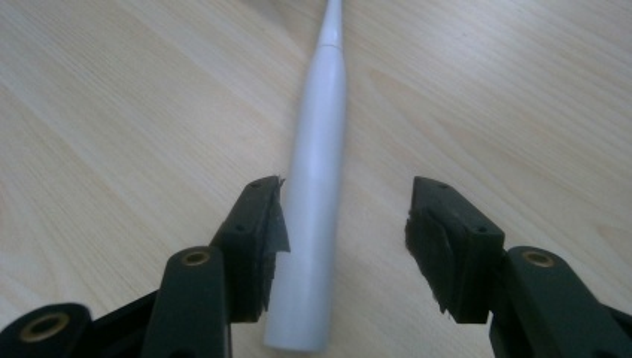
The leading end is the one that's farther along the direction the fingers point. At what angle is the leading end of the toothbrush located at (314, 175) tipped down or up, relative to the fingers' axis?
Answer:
up by 51°
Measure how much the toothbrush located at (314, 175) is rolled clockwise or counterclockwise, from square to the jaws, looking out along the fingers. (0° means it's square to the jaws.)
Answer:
clockwise by 7°
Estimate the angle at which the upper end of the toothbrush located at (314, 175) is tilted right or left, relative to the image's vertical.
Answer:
right by 6°
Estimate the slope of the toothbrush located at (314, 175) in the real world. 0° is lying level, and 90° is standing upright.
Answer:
0°
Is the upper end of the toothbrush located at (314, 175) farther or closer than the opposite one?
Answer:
farther
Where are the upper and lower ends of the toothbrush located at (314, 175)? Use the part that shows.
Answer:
(334, 0) and (295, 350)
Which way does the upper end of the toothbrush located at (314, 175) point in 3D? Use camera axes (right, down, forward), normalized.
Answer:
x=0.10, y=-0.93, z=0.35
